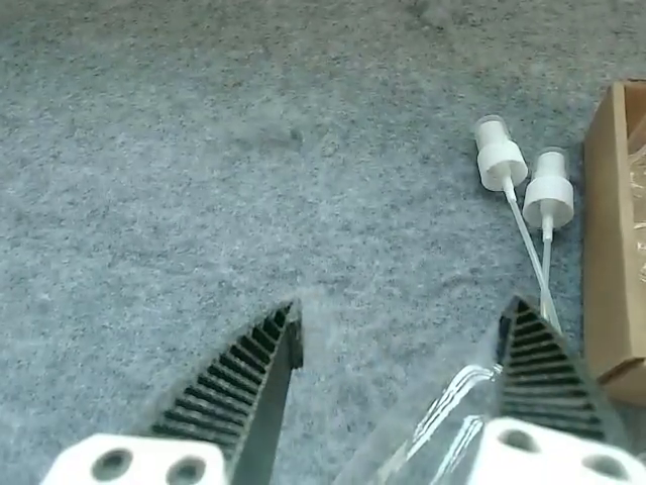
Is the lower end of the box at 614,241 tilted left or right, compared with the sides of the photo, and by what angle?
1 deg left.
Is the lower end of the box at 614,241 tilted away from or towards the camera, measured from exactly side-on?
Towards.
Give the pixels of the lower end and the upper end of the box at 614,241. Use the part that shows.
610,399 and 617,82
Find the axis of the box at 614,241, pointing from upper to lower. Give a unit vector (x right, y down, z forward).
x=-0.35, y=0.78, z=-0.52
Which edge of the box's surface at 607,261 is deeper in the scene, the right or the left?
Left.
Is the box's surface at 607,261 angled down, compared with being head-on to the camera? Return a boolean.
False
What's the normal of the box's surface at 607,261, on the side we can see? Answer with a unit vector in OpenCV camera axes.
x=-0.96, y=-0.21, z=0.19
